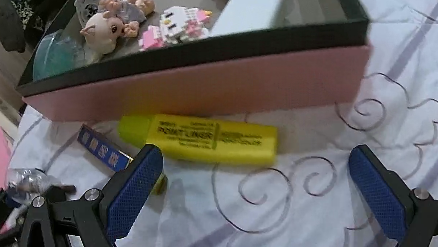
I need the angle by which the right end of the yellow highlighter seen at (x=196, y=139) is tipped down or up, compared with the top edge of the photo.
Down by 7 degrees.

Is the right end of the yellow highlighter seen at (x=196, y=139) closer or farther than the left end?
Closer.

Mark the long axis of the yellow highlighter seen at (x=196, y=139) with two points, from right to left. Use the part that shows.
(x=276, y=146) and (x=118, y=126)

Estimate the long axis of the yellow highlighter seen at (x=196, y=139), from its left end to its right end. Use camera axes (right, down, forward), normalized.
x=0.94, y=0.07, z=-0.35

